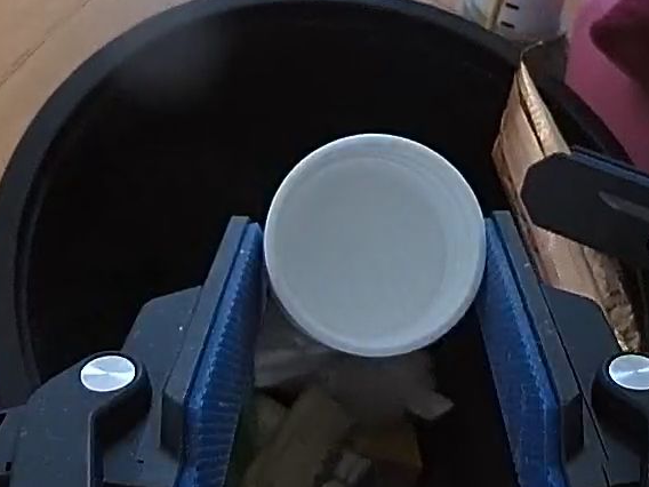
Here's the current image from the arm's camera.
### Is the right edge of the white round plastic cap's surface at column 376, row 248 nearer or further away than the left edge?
Further away

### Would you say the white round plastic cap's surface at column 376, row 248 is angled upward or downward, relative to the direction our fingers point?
Upward

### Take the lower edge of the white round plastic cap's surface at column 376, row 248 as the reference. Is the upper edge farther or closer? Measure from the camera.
Farther

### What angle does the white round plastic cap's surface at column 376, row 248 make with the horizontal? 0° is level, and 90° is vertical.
16°

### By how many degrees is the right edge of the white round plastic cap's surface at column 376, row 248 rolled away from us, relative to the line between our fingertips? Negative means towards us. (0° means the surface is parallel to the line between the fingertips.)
8

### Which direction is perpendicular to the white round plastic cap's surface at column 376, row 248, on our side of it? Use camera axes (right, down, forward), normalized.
(0.10, -0.15, -0.98)

